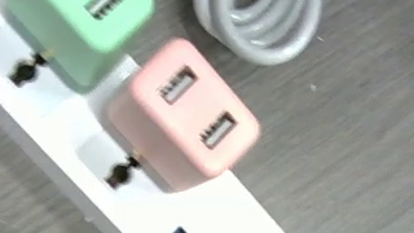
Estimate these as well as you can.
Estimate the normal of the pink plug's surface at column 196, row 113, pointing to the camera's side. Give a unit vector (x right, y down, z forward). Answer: (0.33, -0.22, -0.92)
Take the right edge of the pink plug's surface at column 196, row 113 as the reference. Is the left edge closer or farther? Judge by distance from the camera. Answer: Closer.
